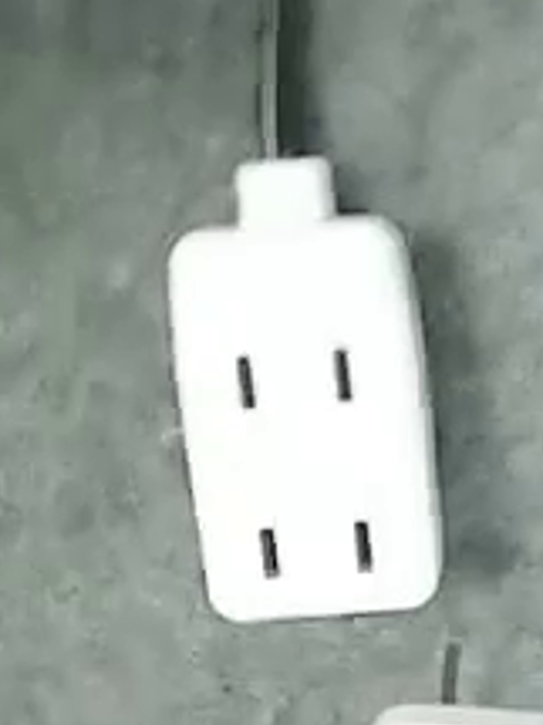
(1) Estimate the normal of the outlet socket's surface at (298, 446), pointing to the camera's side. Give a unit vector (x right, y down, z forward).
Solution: [-0.14, 0.14, -0.98]
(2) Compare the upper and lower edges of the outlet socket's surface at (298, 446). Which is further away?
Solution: Lower
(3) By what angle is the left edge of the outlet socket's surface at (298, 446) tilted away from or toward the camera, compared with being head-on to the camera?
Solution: Away by 8 degrees
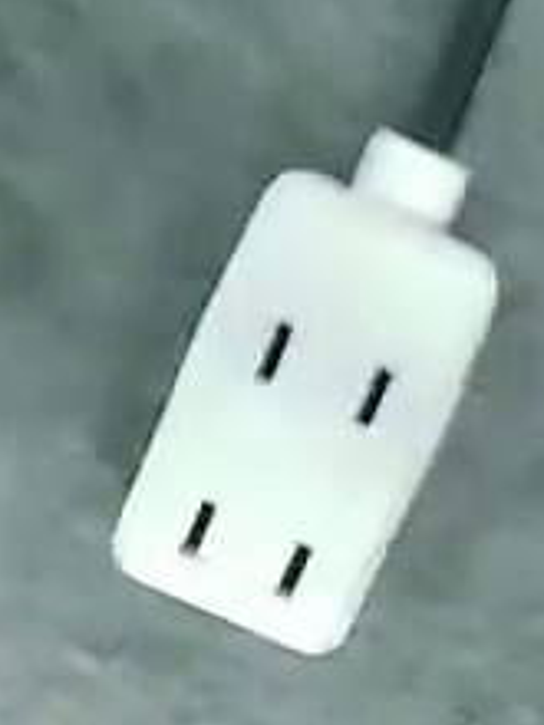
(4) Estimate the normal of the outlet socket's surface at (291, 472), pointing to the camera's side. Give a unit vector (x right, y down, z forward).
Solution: [-0.12, 0.07, -0.99]
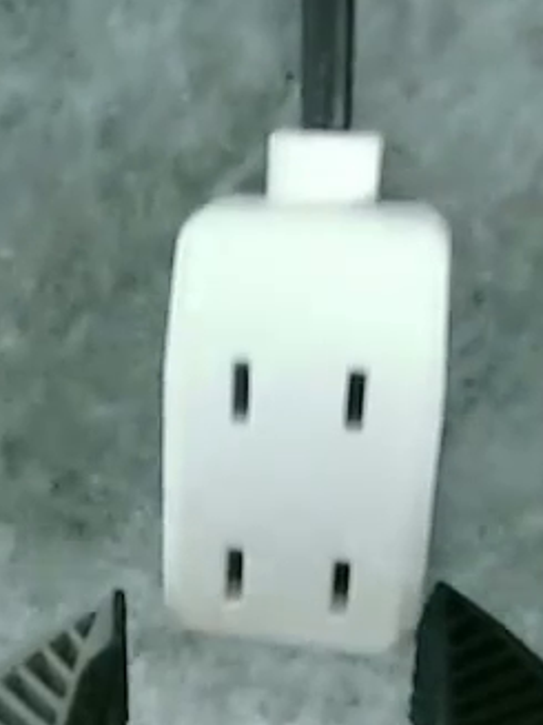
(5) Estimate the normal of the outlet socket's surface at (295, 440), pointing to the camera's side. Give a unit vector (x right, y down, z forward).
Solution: [-0.16, 0.20, -0.97]
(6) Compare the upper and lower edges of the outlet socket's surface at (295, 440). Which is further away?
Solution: Lower
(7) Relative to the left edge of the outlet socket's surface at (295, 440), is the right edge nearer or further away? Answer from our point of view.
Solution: Nearer
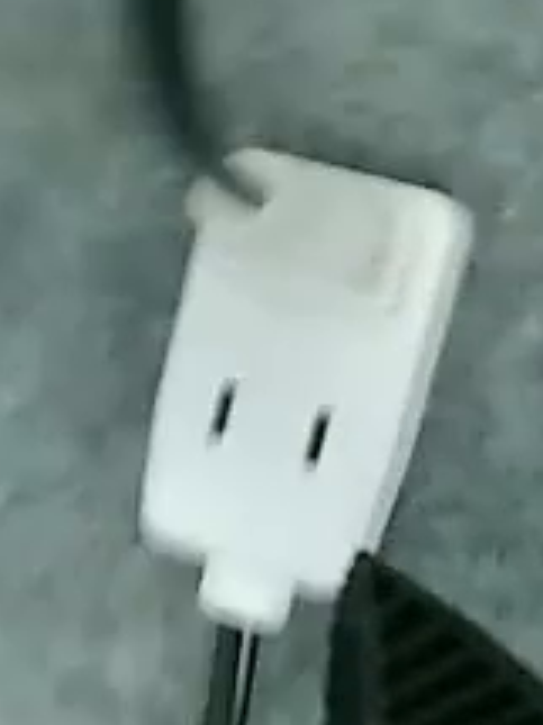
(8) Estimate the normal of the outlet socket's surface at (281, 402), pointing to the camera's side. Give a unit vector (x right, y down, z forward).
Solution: [-0.28, -0.07, -0.96]
